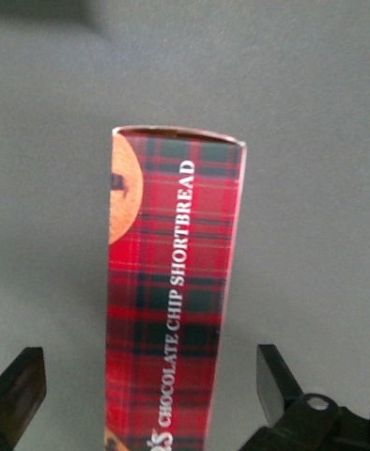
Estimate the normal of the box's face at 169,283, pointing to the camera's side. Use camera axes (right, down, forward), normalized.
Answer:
[0.00, 0.21, -0.98]
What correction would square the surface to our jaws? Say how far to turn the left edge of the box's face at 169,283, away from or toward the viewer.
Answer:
turn it 2° toward the viewer
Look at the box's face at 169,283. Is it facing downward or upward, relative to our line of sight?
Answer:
down
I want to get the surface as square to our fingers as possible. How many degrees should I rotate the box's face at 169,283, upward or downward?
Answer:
turn it 3° up
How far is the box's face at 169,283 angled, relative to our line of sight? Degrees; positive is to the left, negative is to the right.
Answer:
2
